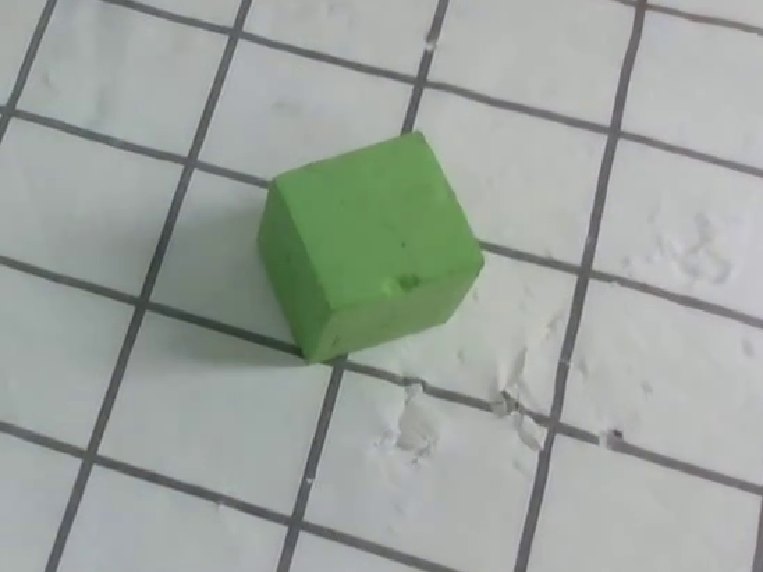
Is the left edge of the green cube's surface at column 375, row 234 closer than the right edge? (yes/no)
Yes

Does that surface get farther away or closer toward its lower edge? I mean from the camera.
Closer

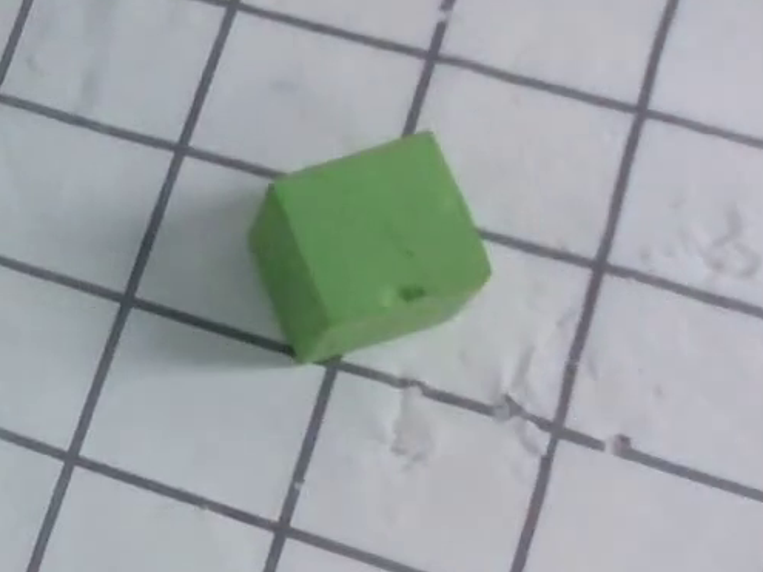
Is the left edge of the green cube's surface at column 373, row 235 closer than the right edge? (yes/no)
Yes

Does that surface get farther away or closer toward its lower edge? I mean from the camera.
Closer

